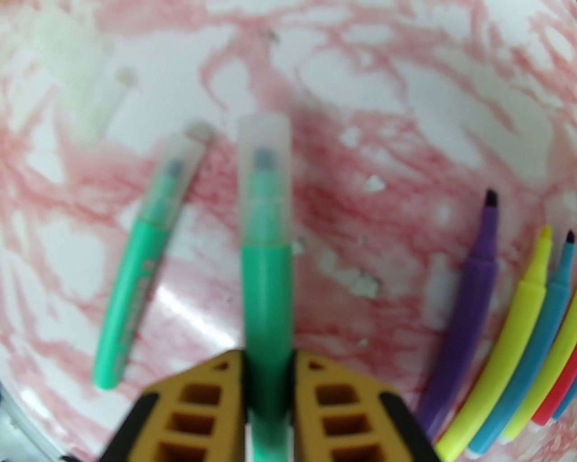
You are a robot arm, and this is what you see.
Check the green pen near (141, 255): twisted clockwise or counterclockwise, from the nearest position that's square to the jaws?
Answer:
clockwise
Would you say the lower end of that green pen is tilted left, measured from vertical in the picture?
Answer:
yep
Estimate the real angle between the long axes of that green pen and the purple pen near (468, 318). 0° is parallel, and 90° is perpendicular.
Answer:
17 degrees
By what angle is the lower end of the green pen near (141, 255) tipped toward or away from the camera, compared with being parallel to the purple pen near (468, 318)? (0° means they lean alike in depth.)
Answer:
away from the camera by 6 degrees
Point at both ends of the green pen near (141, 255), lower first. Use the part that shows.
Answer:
(103, 389) and (199, 122)
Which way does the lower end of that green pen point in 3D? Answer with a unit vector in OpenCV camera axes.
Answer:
[-0.42, 0.91, 0.04]
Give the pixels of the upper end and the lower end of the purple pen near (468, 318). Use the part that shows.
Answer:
(490, 189) and (419, 437)
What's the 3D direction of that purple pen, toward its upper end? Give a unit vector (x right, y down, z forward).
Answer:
[0.14, -0.99, -0.06]
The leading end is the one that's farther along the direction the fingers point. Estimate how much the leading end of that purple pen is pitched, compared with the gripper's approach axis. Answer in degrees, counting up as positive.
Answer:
64
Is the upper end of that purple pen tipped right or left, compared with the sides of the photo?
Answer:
right
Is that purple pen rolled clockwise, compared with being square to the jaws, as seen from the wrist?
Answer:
yep
